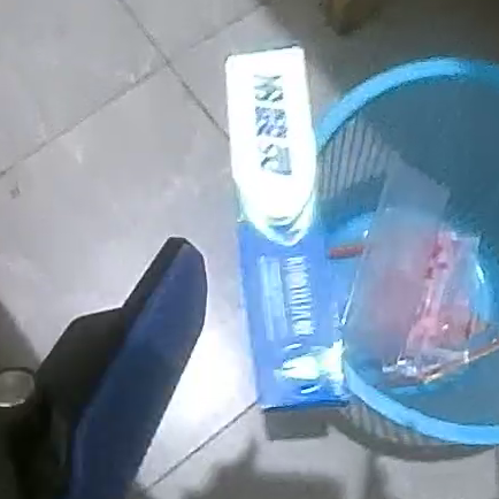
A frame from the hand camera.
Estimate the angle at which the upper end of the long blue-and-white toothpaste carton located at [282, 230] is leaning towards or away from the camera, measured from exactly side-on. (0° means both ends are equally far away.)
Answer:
away from the camera by 4°
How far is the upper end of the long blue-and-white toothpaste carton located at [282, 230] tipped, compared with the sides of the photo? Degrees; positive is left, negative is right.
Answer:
7
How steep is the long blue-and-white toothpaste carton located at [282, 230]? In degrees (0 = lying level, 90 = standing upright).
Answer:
10°
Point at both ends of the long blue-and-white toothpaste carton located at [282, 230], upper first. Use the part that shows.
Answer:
[263, 50] and [308, 408]
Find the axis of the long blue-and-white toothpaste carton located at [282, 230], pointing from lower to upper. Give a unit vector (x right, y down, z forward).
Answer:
[-0.11, -0.99, 0.05]
